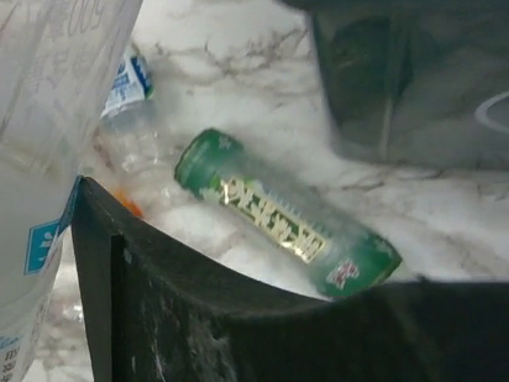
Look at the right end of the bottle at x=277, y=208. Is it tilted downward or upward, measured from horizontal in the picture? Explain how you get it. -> Ends: right x=383, y=283; left x=188, y=145
Result: Down.
